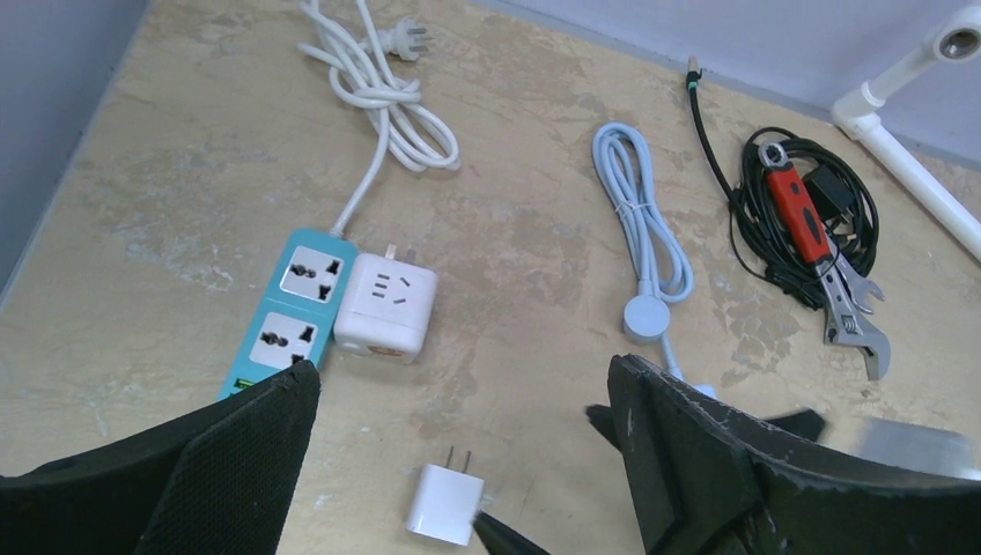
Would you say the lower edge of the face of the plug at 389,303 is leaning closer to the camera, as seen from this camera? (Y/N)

Y

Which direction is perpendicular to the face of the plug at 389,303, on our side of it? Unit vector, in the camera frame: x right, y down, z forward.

x=0.26, y=-0.29, z=-0.92

